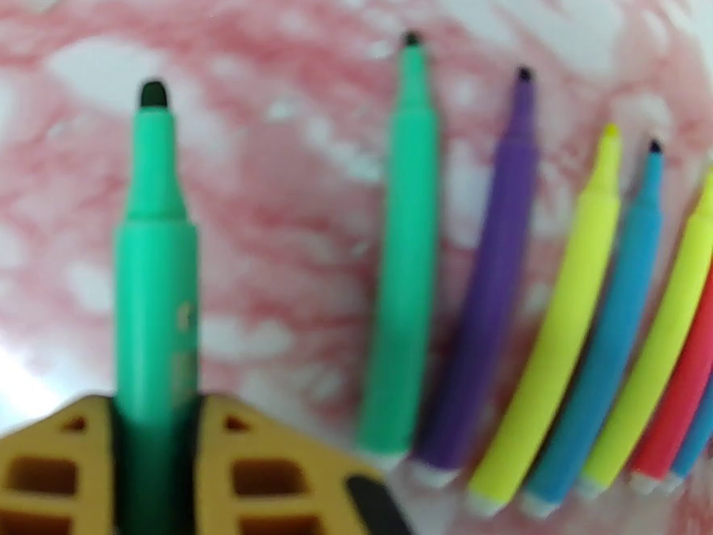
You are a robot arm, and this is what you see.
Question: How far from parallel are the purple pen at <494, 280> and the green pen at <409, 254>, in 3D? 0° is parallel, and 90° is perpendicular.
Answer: 11 degrees

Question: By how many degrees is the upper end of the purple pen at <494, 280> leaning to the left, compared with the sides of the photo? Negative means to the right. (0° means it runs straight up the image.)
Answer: -14

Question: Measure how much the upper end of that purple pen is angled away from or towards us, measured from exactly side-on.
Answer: 7 degrees away from us

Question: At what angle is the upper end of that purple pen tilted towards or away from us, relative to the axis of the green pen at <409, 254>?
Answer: 3 degrees away from us

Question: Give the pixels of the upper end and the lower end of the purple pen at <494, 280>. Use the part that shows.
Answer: <526, 67> and <424, 483>

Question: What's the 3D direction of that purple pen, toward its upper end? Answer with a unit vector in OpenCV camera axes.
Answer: (0.26, -0.96, 0.07)

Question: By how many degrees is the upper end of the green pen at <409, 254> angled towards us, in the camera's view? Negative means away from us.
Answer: -6

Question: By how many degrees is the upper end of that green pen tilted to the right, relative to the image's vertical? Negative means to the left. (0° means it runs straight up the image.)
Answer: 5

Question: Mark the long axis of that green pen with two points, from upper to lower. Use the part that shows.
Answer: <411, 32> and <376, 469>

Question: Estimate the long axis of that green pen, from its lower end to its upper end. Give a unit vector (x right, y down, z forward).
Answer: (0.08, -0.99, 0.06)

